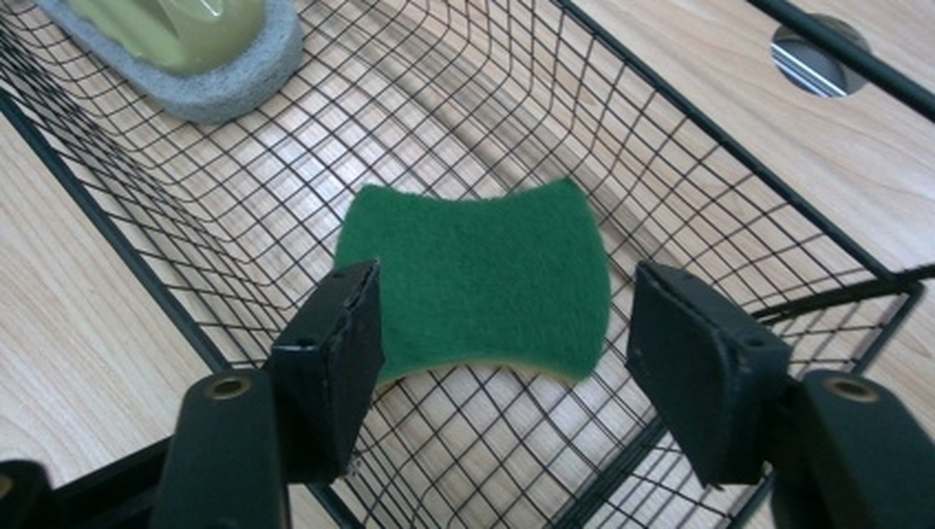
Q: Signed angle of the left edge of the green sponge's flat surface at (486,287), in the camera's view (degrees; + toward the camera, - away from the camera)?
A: -1
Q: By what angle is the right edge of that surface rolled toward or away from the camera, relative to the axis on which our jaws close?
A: 4 degrees toward
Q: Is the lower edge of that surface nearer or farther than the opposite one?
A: nearer
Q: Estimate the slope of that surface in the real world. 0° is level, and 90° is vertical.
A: 6 degrees
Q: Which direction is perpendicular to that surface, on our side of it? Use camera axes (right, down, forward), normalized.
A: (-0.06, -0.20, -0.98)
